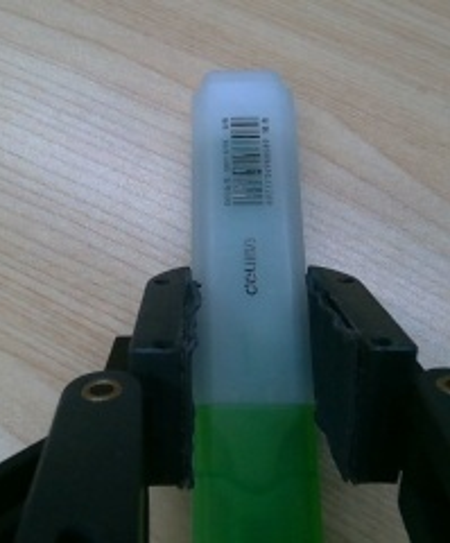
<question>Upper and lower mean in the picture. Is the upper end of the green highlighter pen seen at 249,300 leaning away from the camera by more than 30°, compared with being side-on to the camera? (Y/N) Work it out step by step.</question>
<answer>Ends: upper 245,71; lower 252,542
Axis, lower to upper (right, down, forward): (0.00, -0.95, 0.33)
Result: N</answer>
